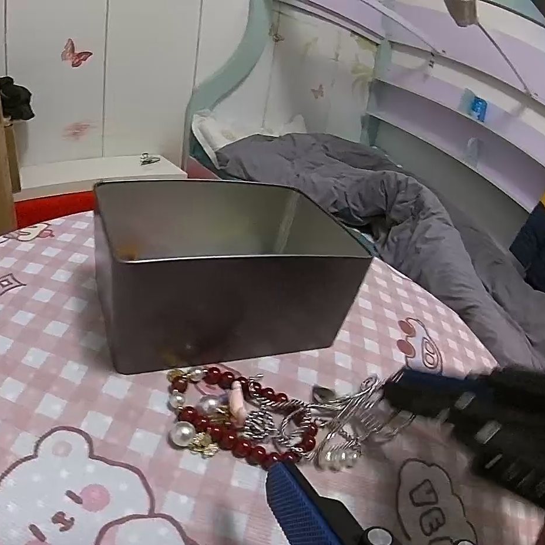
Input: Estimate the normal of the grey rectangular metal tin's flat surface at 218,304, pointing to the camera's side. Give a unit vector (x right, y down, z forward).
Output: x=0.45, y=0.57, z=-0.69
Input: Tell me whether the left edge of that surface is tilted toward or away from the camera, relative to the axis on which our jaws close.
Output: toward
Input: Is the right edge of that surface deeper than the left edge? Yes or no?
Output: yes
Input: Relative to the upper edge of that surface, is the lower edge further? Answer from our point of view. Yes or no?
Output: yes
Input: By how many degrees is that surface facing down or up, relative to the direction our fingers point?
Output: down by 33 degrees
